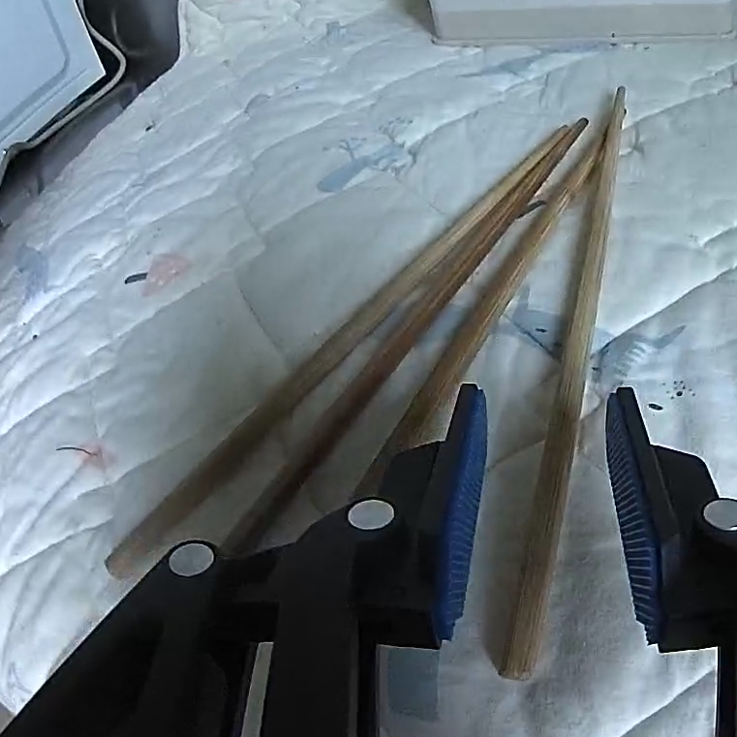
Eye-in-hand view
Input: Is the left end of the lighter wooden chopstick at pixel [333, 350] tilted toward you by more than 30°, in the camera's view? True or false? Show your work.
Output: Ends: left [113, 576]; right [570, 130]
Axis, right to left (right, down, forward): (-0.69, 0.69, -0.23)
Result: False.
